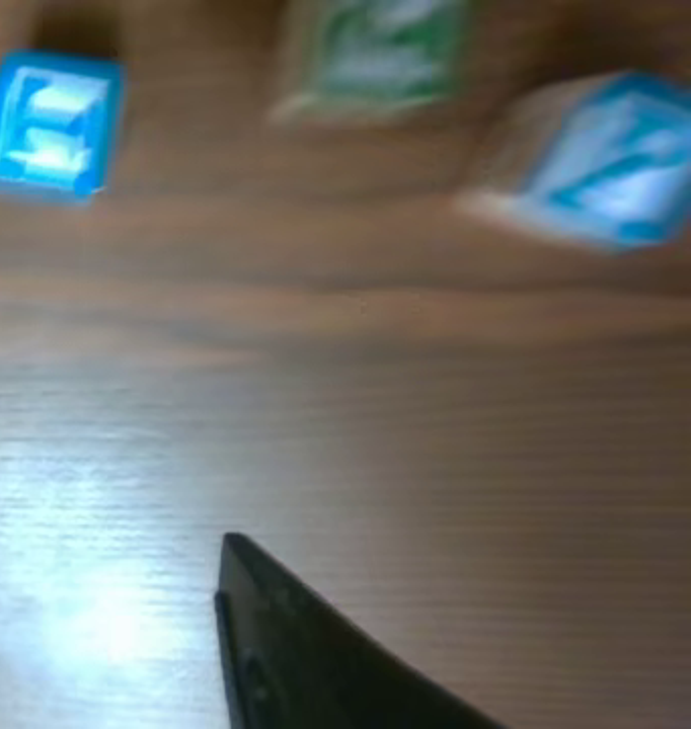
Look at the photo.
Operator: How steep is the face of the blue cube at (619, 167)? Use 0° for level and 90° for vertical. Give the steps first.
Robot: Normal (right, down, forward): x=0.24, y=0.29, z=-0.92
Up: x=0.27, y=0.29, z=-0.92
Result: 2°
